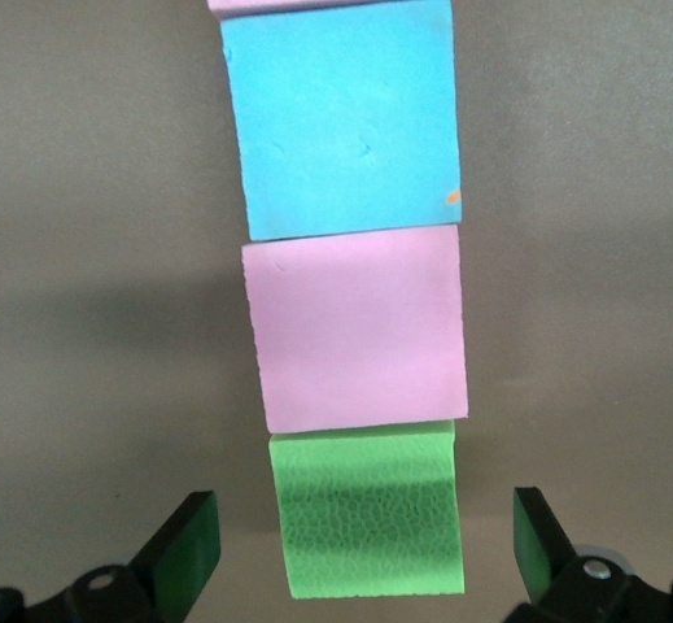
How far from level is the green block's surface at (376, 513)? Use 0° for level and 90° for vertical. 1 degree
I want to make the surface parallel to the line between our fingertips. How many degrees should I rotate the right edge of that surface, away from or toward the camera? turn it 3 degrees away from the camera
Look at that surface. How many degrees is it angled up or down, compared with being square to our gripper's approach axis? 5 degrees down
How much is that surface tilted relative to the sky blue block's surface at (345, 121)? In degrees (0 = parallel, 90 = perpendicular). 3 degrees
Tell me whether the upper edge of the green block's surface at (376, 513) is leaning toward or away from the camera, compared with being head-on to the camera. toward the camera
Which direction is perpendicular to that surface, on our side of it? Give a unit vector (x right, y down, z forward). x=-0.16, y=0.20, z=-0.97
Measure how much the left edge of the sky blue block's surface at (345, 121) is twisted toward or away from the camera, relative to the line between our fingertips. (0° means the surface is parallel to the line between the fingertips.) 0 degrees
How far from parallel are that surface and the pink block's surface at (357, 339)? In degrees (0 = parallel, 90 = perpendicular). 2 degrees
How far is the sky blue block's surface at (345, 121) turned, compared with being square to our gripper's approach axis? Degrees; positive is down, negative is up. 6
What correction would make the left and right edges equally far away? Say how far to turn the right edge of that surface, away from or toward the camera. turn it 5 degrees away from the camera
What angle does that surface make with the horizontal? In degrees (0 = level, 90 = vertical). 2 degrees
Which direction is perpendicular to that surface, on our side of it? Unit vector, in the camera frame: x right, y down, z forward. x=-0.11, y=0.21, z=-0.97
